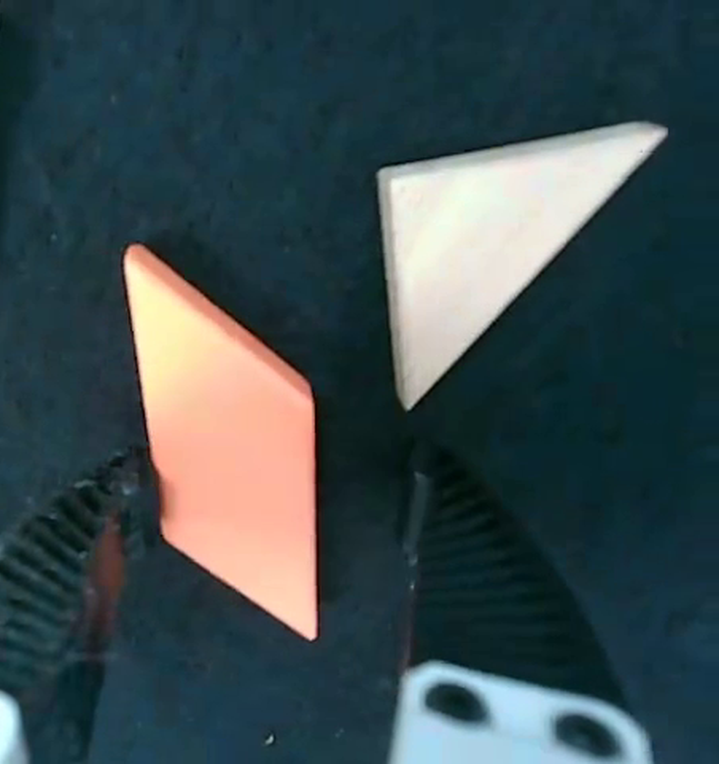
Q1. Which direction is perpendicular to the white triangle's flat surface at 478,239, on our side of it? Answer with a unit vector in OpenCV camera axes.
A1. x=0.17, y=0.40, z=-0.90

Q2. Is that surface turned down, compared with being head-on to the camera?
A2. yes

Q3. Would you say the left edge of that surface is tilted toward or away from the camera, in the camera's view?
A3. toward the camera

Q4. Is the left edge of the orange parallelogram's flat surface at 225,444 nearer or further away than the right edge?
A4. further away

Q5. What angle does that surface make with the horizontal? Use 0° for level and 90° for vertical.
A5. 18°

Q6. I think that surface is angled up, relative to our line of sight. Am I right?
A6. no

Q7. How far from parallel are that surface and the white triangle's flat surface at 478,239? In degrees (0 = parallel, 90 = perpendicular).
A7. 17°

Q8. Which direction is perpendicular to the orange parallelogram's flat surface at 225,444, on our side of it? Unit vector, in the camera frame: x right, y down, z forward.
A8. x=-0.11, y=0.49, z=-0.87

